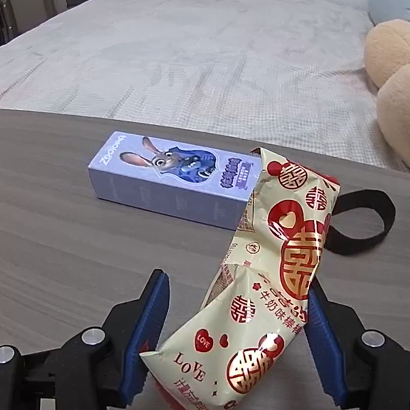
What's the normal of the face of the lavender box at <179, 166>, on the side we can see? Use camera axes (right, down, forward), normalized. (0.01, -0.65, -0.76)
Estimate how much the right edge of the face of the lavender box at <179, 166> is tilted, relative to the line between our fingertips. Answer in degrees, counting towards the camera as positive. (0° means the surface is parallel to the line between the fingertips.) -4
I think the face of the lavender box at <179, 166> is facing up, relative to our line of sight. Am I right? yes
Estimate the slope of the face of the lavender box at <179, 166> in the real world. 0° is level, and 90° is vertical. 1°
